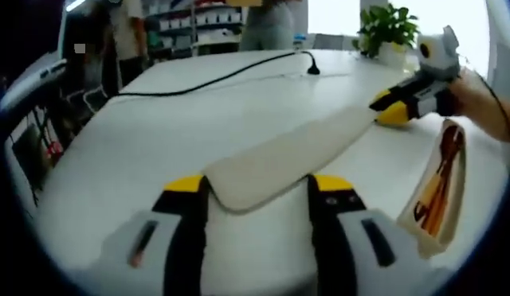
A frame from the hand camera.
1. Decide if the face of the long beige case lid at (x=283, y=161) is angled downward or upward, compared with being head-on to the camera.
upward
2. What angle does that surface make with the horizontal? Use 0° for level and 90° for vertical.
2 degrees
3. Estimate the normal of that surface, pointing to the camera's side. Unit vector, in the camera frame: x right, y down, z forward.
(0.00, -0.77, -0.64)
